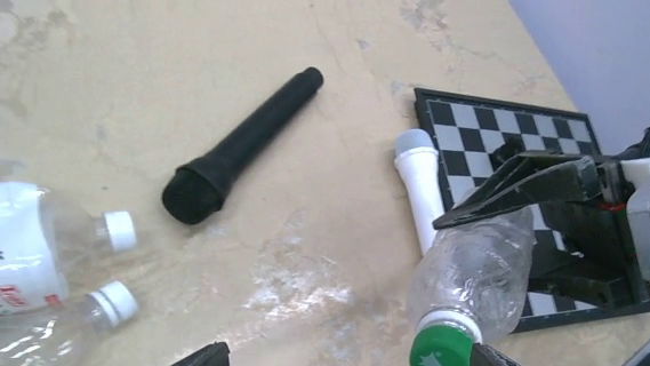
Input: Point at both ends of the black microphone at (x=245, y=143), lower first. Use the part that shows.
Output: (x=172, y=216) and (x=318, y=70)
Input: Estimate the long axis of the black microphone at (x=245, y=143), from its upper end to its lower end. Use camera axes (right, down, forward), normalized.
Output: x=-0.46, y=0.60, z=-0.66
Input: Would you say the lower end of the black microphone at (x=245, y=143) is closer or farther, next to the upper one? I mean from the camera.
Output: Closer.
